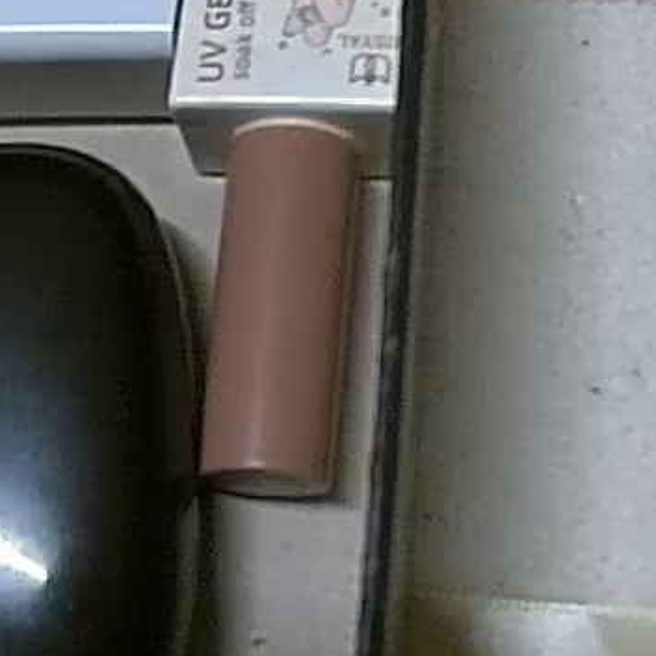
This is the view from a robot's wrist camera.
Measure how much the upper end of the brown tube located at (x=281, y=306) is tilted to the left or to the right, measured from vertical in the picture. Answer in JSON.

{"direction": "right", "degrees": 4}

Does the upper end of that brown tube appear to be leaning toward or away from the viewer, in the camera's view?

Away

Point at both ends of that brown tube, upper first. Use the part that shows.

(x=295, y=116) and (x=268, y=496)

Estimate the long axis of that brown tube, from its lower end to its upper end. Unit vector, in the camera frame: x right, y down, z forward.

x=0.06, y=-0.95, z=0.29

